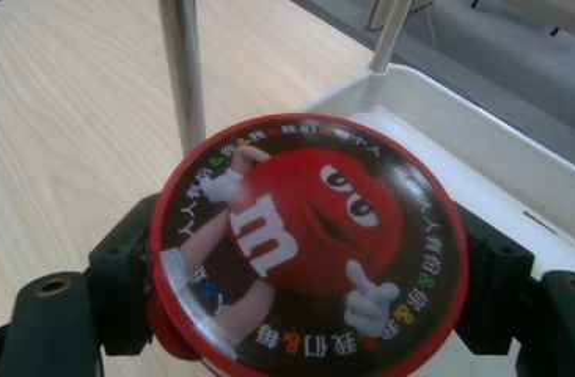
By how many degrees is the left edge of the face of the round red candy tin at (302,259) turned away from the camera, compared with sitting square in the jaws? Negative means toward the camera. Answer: -2
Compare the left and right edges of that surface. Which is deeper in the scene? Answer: Right
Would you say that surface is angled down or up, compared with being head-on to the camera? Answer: Up
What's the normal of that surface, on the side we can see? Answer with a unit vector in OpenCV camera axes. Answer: x=0.11, y=-0.52, z=-0.85
